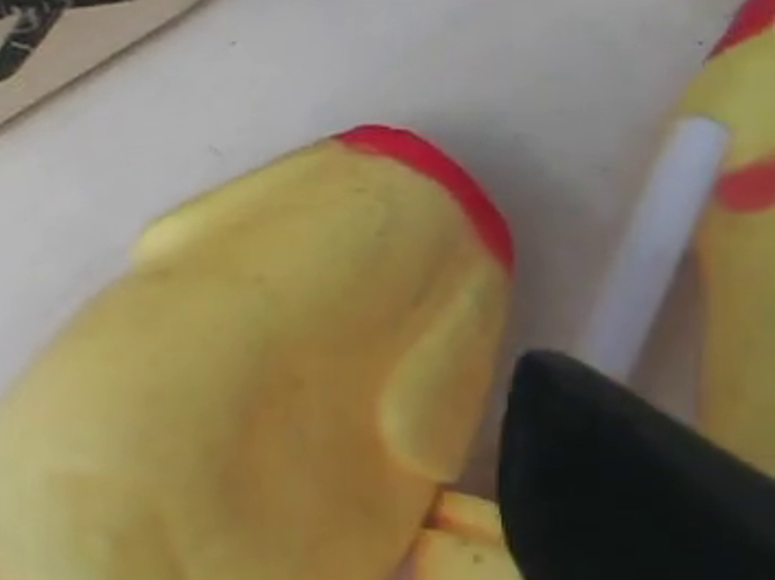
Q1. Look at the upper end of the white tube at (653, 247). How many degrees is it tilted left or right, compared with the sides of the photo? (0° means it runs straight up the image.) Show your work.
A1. Ends: upper (709, 119); lower (599, 372)
Result: 23 deg right.

